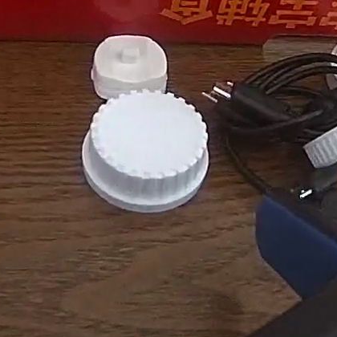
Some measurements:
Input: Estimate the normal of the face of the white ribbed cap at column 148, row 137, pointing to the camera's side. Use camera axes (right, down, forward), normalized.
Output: [0.14, -0.58, -0.81]
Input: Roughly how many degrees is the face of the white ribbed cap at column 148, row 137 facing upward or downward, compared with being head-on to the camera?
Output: Up by 38 degrees.
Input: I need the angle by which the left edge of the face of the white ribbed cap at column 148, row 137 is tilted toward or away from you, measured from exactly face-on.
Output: Toward by 8 degrees.
